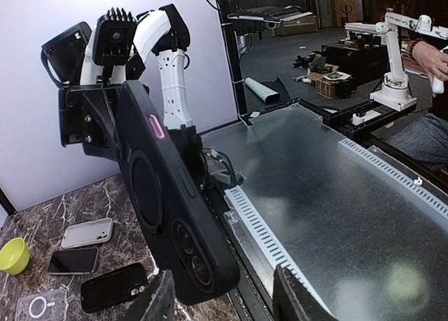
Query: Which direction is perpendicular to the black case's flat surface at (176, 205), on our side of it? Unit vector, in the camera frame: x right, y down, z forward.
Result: x=-0.74, y=0.13, z=-0.66
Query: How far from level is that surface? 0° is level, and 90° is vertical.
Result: 67 deg.
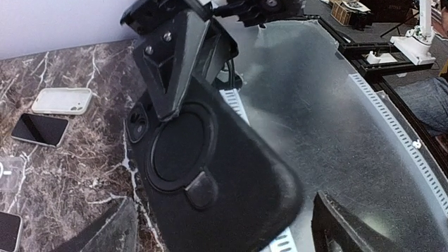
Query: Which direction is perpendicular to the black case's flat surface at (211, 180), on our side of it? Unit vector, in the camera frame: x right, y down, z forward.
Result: x=-0.60, y=-0.38, z=-0.70
